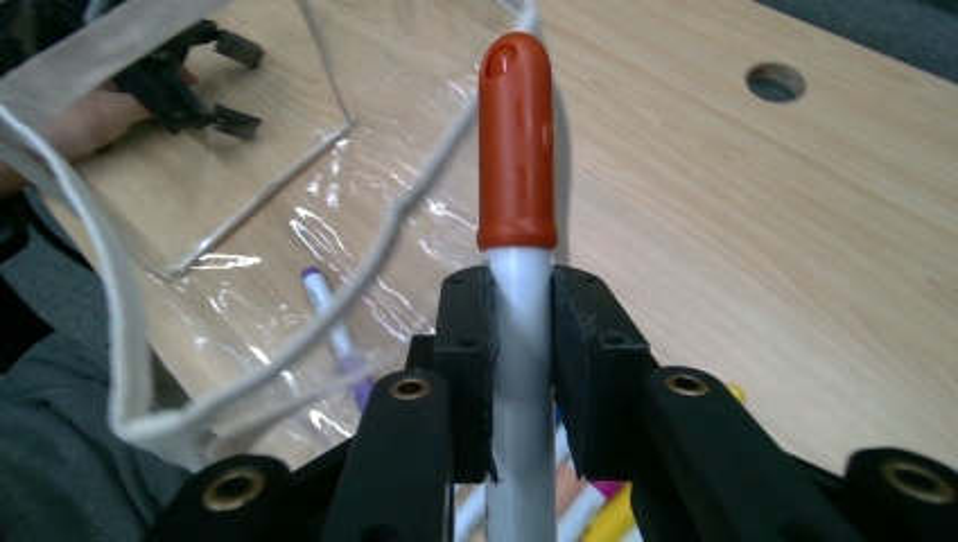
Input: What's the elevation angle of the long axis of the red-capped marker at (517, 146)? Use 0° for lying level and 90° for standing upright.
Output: 23 degrees
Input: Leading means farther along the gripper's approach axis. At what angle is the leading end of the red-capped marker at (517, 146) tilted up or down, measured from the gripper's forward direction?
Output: 69 degrees up
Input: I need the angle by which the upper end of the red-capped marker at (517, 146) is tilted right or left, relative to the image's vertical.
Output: 1 degree left
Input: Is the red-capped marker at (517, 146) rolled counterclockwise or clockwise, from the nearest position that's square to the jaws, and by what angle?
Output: 1 degree counterclockwise
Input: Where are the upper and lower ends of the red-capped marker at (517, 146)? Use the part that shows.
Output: (515, 32) and (519, 250)
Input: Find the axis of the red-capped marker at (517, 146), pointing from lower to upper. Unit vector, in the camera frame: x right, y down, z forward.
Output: [-0.01, -1.00, 0.06]
